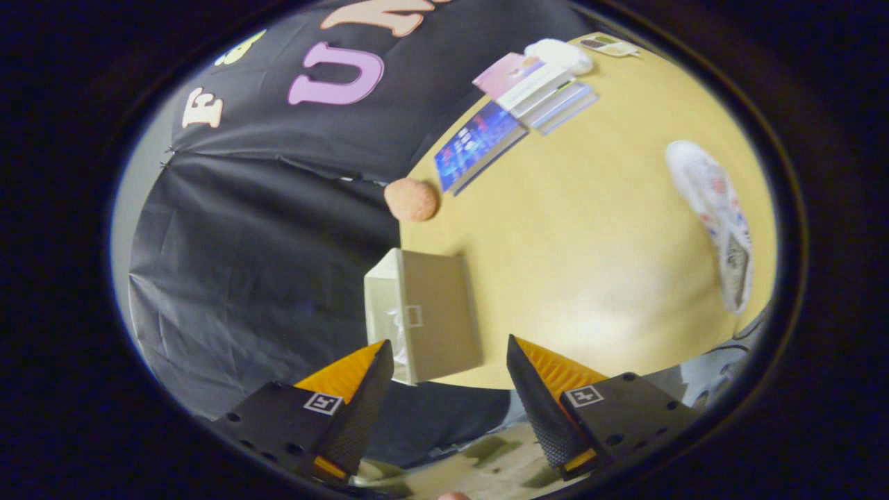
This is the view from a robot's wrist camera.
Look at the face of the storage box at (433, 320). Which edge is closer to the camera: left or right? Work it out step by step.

Normal (right, down, forward): [0.68, -0.36, -0.64]
Result: The left edge

